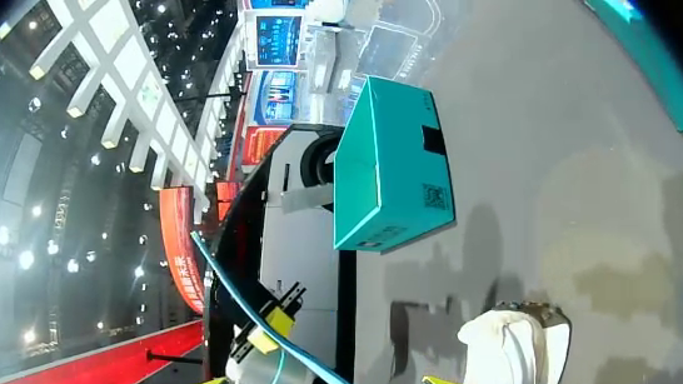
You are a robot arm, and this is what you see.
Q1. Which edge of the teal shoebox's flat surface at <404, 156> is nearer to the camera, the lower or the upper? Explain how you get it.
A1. Normal (right, down, forward): [0.23, -0.38, -0.90]
Result: Lower.

